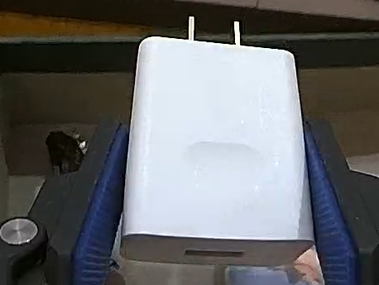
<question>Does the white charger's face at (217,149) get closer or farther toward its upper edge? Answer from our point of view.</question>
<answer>Farther</answer>
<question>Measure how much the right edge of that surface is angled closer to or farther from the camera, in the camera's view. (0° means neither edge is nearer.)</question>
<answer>Farther by 11°</answer>
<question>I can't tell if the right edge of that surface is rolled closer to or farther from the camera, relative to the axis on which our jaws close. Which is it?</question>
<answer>Farther</answer>
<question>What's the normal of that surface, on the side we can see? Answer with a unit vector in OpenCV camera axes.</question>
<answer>x=0.12, y=-0.40, z=-0.91</answer>
